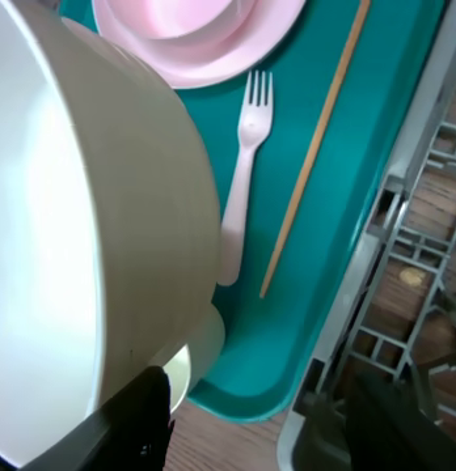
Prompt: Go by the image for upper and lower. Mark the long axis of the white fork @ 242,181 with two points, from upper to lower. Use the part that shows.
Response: 263,72 and 223,285

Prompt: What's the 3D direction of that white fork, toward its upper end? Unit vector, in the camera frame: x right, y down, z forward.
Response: (0.19, -0.98, -0.04)

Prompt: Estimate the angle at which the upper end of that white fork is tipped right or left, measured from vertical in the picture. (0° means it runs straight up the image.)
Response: 11° right

